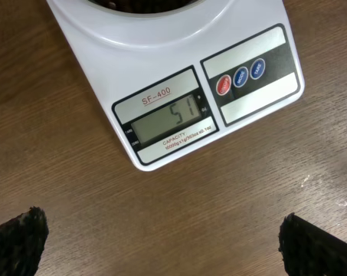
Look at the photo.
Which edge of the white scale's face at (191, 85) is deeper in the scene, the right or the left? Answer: The right edge
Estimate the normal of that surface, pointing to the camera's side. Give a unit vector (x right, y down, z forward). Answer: x=0.15, y=0.27, z=-0.95
